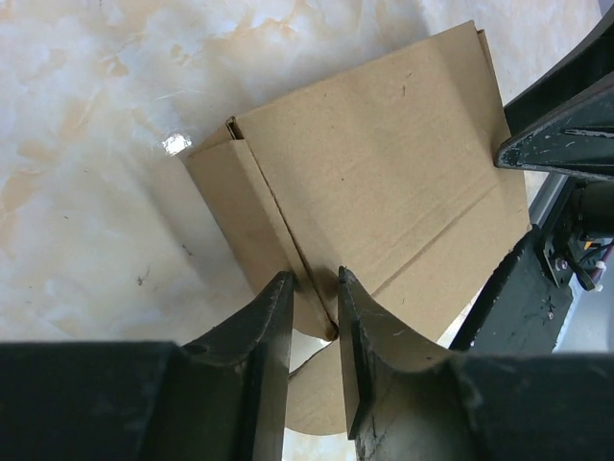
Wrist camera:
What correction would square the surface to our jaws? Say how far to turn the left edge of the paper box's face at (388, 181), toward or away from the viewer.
Turn it away from the viewer by 35°
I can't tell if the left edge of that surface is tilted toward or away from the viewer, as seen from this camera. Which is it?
Toward the viewer
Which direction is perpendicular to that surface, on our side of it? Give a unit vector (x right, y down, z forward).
[0.55, -0.04, -0.84]
